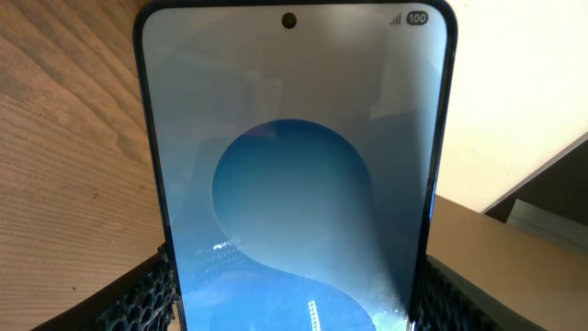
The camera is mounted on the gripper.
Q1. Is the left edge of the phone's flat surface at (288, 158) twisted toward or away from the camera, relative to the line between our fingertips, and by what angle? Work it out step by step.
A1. Normal (right, down, forward): x=-0.03, y=0.30, z=-0.95
Line between the fingertips: x=1.00, y=0.01, z=-0.01
Result: 1° away from the camera

